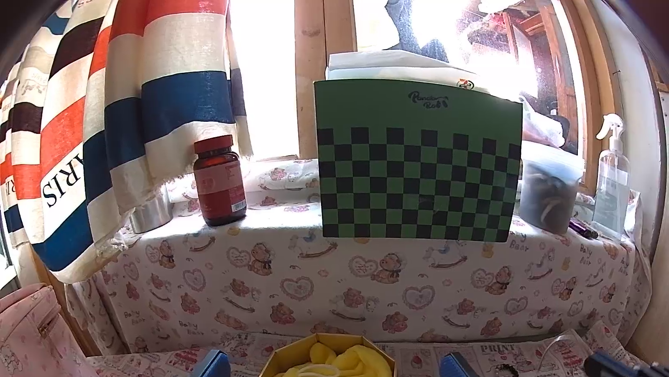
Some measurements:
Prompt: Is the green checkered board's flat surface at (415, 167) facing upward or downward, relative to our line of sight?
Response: Down

